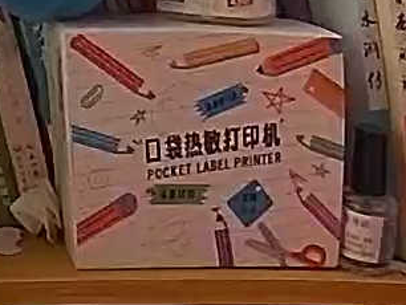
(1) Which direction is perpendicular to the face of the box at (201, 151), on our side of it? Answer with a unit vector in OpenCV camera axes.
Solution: x=0.26, y=0.20, z=-0.94
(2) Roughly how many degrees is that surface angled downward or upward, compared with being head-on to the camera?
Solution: Downward by 12 degrees
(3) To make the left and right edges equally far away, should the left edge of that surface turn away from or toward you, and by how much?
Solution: Turn it away from me by 15 degrees
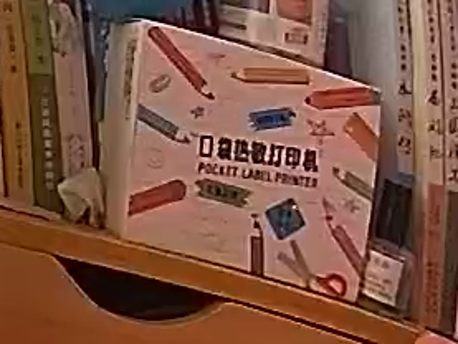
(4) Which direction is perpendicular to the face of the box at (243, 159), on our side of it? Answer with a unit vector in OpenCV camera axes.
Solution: x=0.33, y=0.05, z=-0.94
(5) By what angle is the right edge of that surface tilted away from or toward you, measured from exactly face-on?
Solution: Away from me by 20 degrees
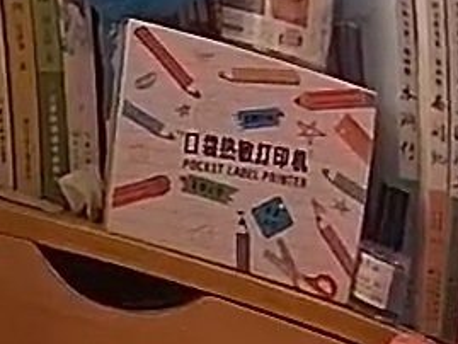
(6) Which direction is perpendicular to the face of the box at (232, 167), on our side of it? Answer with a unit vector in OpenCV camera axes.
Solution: x=0.17, y=0.03, z=-0.99
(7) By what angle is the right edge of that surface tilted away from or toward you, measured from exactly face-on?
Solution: Away from me by 10 degrees
